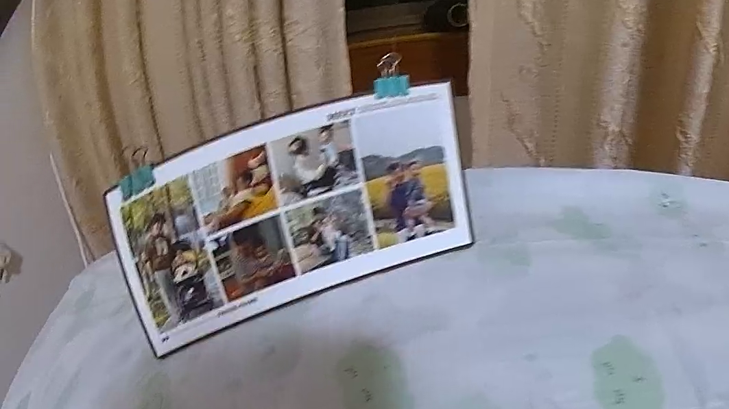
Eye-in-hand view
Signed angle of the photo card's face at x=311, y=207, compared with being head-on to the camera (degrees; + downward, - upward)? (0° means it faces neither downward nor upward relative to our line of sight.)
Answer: 5
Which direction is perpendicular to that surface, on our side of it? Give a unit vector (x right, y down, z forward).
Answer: [0.12, 0.08, -0.99]
